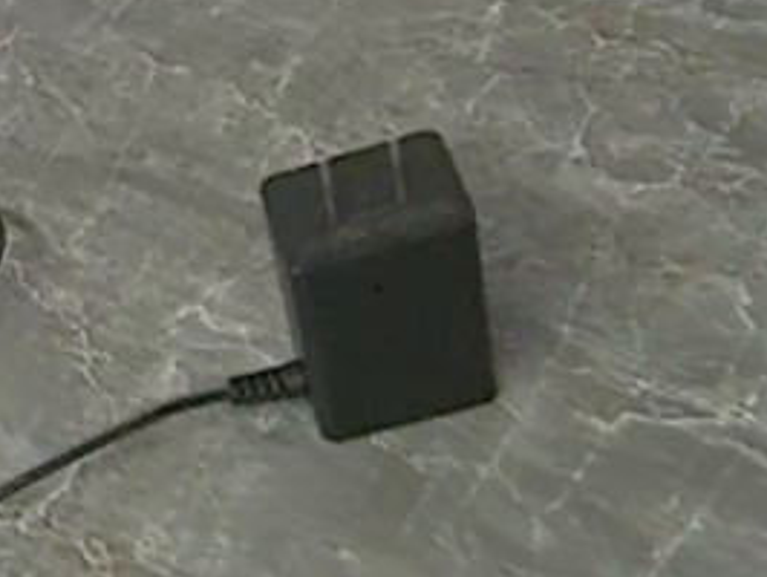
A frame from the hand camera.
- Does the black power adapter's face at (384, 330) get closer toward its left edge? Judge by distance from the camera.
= Yes
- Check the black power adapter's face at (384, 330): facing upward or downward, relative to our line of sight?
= Down
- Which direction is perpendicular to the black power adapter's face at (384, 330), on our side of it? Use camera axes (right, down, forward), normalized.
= x=0.27, y=0.67, z=-0.69
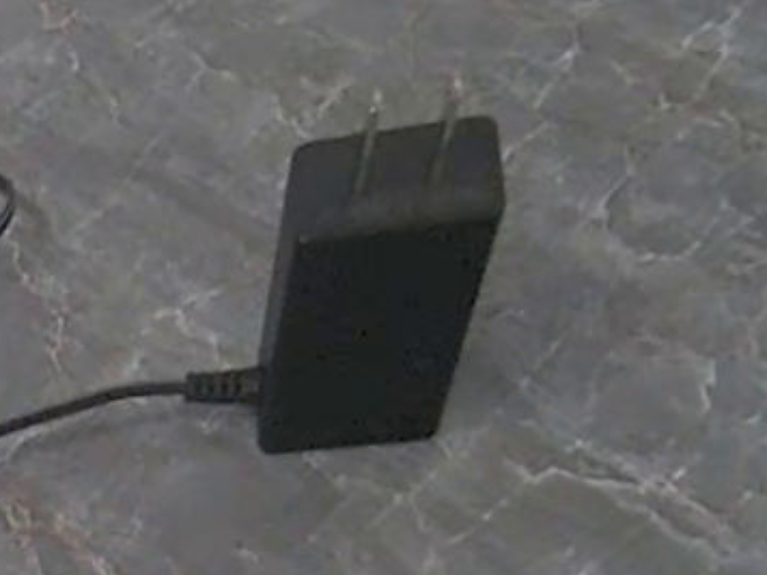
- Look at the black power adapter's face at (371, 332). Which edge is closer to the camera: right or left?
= Left
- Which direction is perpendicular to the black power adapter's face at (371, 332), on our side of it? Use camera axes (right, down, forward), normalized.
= x=0.12, y=0.63, z=-0.77
